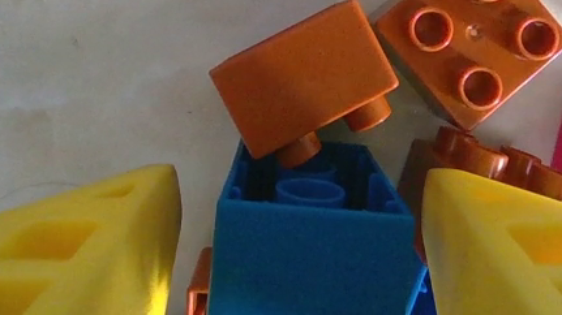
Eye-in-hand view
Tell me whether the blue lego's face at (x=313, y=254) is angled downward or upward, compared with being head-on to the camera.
Downward

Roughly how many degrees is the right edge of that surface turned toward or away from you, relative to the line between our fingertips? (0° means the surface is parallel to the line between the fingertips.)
1 degree away from me

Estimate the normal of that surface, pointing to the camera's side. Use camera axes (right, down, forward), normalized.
[-0.01, 0.26, -0.97]

